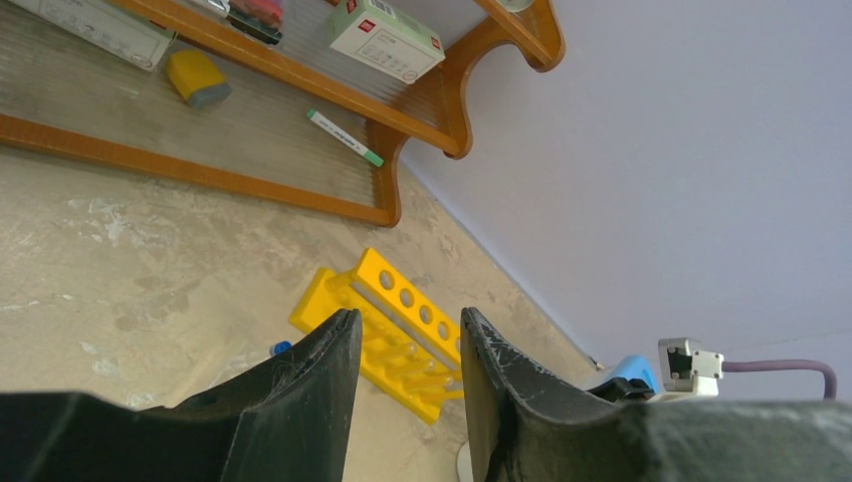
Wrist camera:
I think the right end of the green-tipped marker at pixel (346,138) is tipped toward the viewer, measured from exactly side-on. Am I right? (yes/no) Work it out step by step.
Ends: right (382,164); left (308,111)
Axis, left to right (right, down, forward): [0.70, 0.44, 0.56]
Result: no

